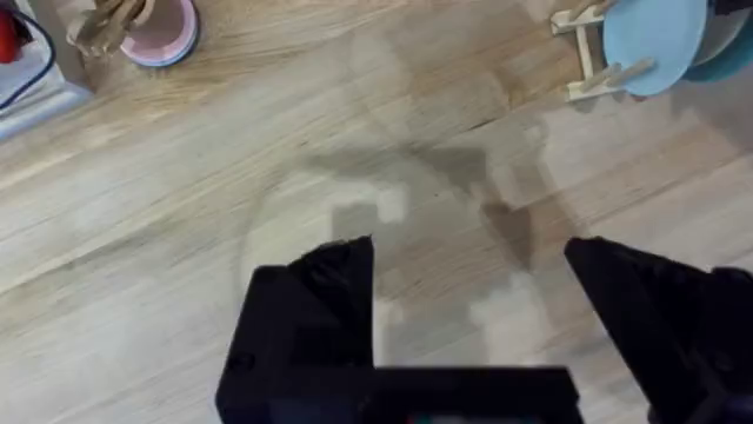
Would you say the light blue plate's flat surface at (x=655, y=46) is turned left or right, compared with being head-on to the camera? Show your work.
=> Normal (right, down, forward): [-0.97, 0.14, -0.18]
Result: left
